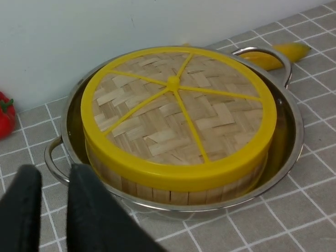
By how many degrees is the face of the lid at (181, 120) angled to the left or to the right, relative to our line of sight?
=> To the right by 9 degrees
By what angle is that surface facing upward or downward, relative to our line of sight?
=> Upward by 41 degrees
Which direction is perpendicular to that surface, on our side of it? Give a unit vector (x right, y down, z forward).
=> (0.10, -0.64, -0.76)
